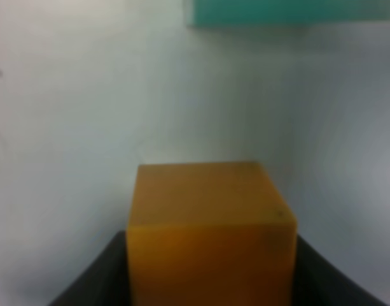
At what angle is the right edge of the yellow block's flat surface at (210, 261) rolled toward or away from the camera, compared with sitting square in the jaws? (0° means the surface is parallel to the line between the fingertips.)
Away by 2 degrees

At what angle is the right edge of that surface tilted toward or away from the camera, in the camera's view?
Away by 8 degrees

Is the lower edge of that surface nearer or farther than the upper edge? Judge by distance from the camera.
Farther

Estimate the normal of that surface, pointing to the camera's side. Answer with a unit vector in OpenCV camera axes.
[0.08, 0.28, -0.96]

